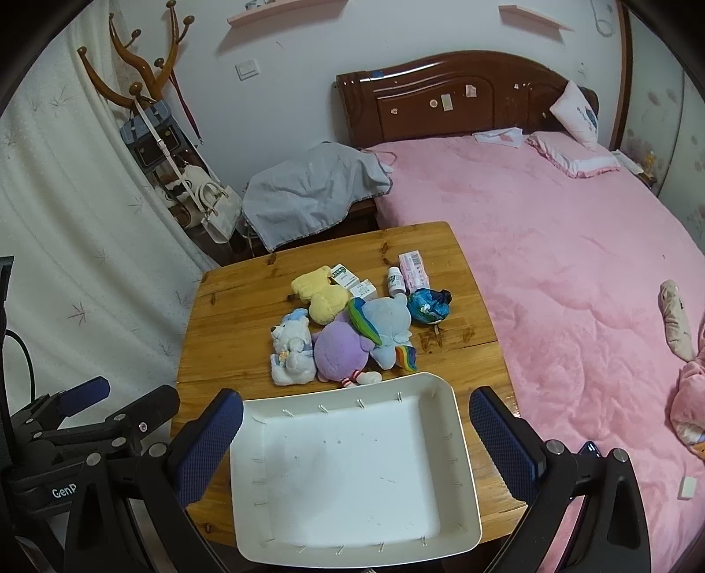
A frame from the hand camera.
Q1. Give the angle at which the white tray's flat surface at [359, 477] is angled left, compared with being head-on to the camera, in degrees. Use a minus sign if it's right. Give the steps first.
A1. Normal (right, down, forward): (-0.19, -0.61, -0.77)
Result: 10

